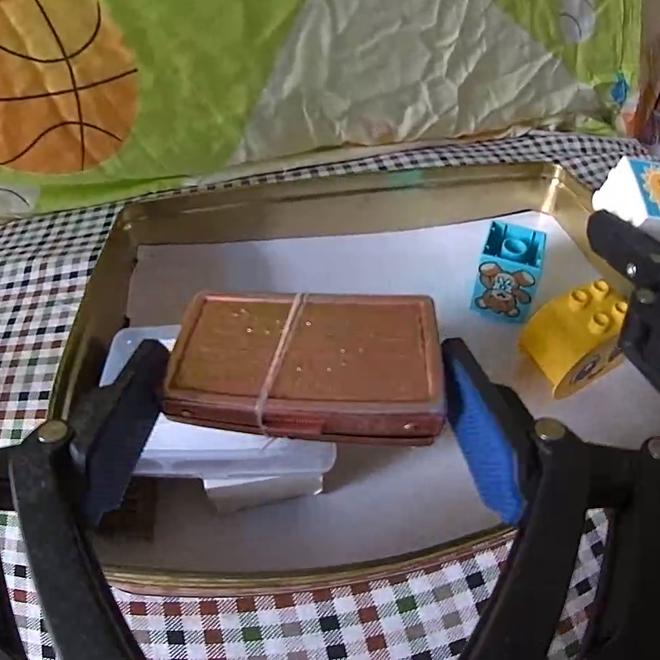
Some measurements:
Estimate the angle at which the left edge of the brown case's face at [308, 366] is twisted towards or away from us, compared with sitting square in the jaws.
6° away from us.
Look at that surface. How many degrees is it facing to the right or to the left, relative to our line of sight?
6° to the left.
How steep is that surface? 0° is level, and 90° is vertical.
2°.
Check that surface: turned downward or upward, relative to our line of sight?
Upward.
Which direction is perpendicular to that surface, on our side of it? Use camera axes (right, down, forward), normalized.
[-0.05, -0.65, -0.76]
